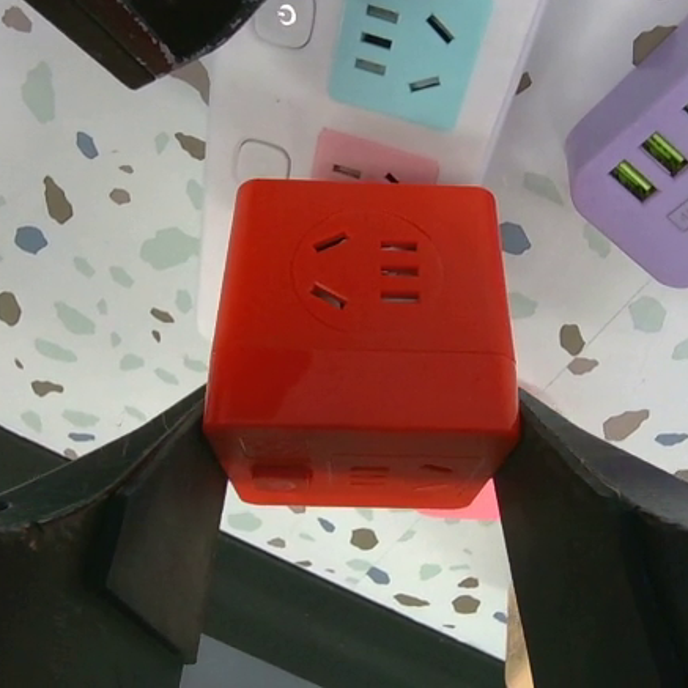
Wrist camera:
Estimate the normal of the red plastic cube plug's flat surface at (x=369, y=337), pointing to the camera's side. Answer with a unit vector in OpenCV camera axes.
(-0.01, -0.44, -0.90)
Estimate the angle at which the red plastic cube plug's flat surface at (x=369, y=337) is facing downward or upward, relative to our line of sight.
27 deg up
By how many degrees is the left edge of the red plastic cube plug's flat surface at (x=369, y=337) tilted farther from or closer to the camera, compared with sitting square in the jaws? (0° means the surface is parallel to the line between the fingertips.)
1 deg closer
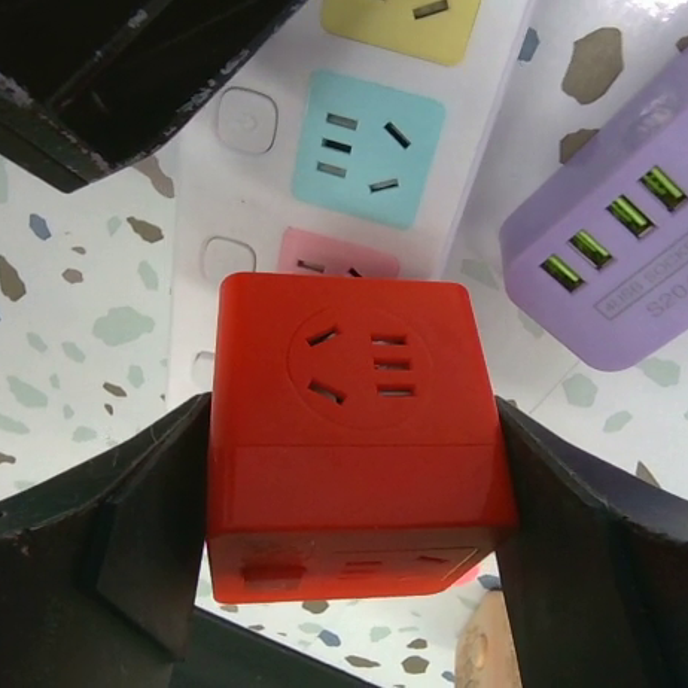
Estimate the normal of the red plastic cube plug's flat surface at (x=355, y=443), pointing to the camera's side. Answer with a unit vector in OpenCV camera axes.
(0.14, -0.54, -0.83)
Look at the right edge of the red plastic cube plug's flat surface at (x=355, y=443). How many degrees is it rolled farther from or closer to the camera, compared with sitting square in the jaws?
9 deg farther
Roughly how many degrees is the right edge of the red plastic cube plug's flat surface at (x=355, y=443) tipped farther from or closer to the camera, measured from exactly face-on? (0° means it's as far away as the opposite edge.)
10 deg farther
